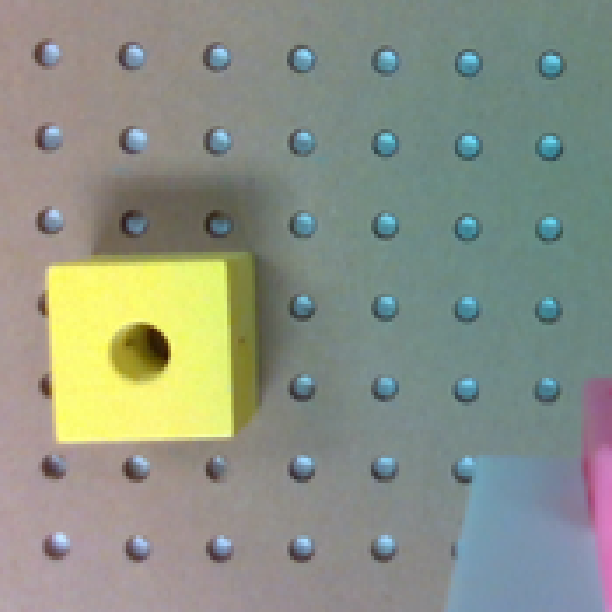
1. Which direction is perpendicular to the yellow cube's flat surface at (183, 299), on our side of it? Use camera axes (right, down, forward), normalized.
x=-0.18, y=0.16, z=-0.97
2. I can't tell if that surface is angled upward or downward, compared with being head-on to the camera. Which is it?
down
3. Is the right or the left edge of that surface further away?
left
